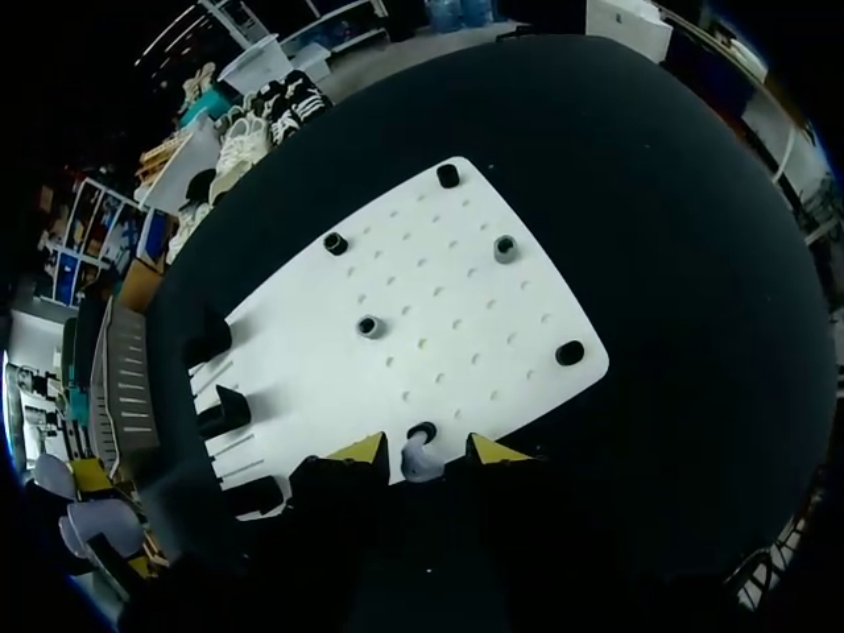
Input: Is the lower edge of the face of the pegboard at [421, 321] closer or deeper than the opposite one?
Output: closer
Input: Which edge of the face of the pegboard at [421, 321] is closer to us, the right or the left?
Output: the right edge
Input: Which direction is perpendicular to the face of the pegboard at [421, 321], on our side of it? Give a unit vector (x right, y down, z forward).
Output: [-0.26, -0.21, -0.94]
